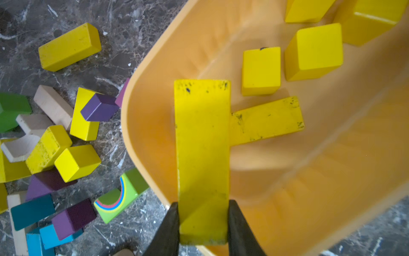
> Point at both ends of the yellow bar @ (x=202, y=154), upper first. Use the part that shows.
(x=200, y=79) and (x=204, y=245)
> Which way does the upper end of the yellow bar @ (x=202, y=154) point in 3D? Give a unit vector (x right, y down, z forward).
[-0.02, -0.99, -0.16]
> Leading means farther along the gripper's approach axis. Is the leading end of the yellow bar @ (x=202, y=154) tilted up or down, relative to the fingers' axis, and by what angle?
Up by 72 deg.
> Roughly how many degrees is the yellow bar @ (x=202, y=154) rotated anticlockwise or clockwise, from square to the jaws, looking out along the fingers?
Anticlockwise by 2 deg.
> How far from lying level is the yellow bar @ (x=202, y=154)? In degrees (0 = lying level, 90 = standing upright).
7 deg.
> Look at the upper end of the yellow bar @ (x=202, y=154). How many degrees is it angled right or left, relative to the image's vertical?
Left by 1 deg.
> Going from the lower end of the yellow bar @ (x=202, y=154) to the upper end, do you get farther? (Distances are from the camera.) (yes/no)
No.
